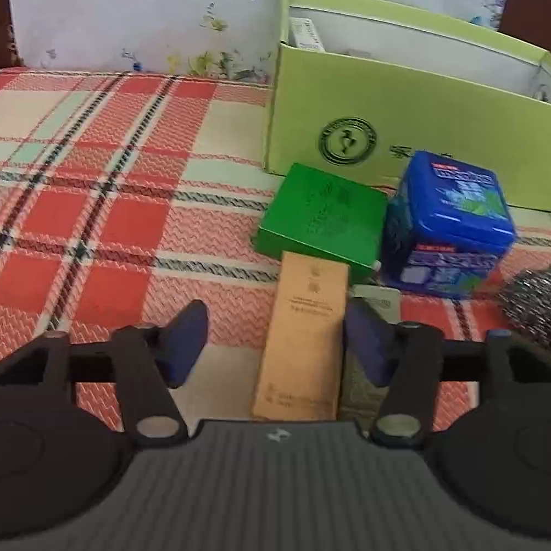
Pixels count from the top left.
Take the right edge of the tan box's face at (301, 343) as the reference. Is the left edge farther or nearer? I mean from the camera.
Nearer
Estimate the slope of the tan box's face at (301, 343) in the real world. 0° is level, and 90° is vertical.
2°
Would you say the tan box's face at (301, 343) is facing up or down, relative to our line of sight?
Up
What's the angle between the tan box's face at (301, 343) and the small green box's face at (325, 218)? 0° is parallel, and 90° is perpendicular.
4°
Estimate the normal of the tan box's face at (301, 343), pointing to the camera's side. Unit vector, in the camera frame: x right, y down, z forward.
x=0.15, y=-0.62, z=-0.77
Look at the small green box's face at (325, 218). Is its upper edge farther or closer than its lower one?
Farther
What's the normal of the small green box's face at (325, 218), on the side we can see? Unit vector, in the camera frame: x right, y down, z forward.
x=0.12, y=-0.57, z=-0.81
